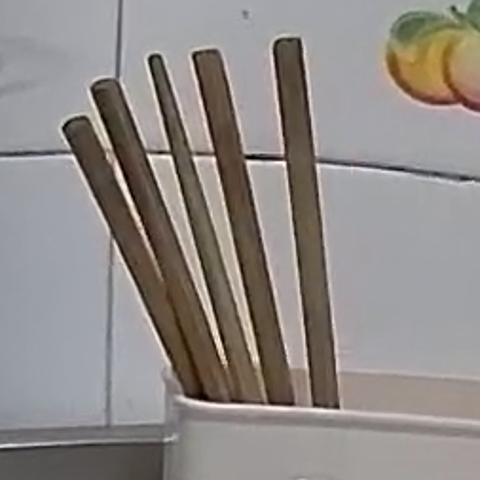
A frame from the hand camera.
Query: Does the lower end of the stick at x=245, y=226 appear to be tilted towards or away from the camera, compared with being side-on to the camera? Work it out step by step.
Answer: Ends: lower x=282, y=406; upper x=206, y=49
Axis, upper to lower (right, down, forward): x=0.19, y=0.95, z=0.23
Result: away from the camera
